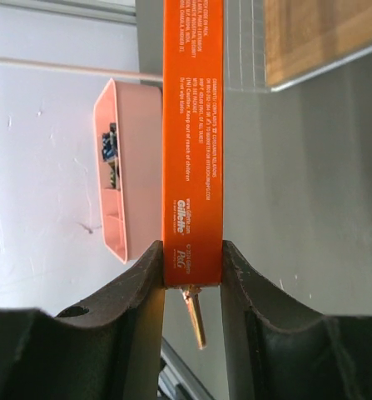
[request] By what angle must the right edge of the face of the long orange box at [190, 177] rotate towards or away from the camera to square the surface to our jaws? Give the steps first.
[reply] Normal (right, down, forward): [0.02, 0.01, -1.00]
Line between the fingertips: [1.00, 0.01, -0.04]
Result: turn it 3° towards the camera
